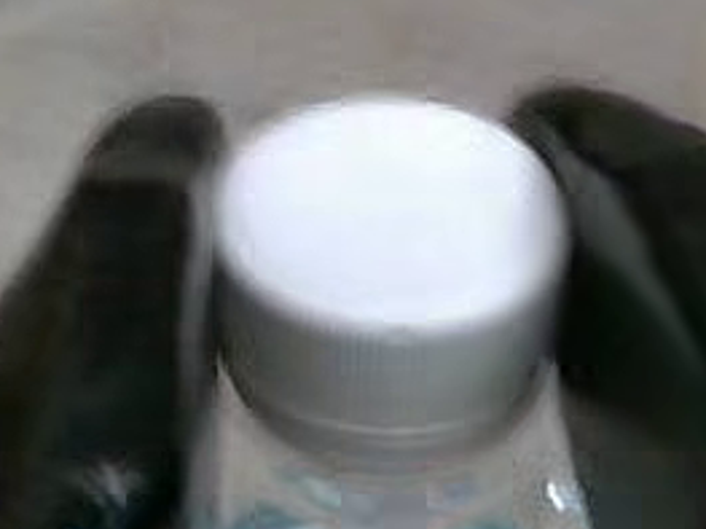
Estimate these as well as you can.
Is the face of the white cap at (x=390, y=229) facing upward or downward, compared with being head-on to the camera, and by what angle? 45 deg upward.
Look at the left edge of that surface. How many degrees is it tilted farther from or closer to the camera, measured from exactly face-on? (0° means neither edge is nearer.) 6 deg closer to the camera.
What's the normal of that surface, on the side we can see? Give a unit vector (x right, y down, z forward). (0.06, -0.69, -0.73)
